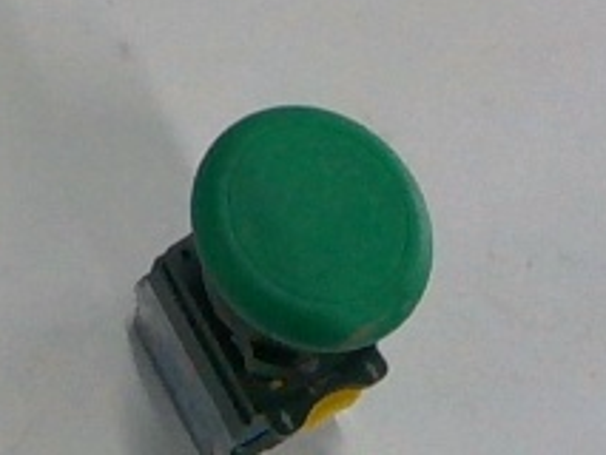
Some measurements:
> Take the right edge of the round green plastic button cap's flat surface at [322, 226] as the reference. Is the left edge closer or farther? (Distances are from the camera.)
closer
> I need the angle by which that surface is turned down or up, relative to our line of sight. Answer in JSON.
{"direction": "up", "degrees": 26}
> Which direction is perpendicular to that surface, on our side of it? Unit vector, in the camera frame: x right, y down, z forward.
[0.19, -0.42, -0.89]
